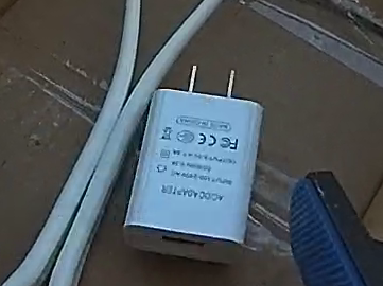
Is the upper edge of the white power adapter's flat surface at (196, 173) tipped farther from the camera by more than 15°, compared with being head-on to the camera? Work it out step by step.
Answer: Normal (right, down, forward): x=0.02, y=-0.45, z=-0.89
Result: Yes.
